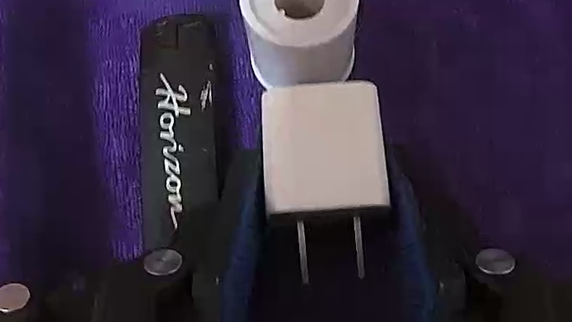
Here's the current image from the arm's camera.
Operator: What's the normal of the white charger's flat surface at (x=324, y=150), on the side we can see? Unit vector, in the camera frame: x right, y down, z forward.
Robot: (-0.06, -0.29, -0.96)
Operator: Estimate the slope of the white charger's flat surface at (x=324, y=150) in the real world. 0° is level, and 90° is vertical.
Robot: 2°
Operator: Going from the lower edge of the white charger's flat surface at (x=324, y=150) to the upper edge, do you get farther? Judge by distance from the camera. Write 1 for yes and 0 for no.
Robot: 1
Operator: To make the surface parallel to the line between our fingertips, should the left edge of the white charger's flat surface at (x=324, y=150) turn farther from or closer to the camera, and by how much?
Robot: 0°
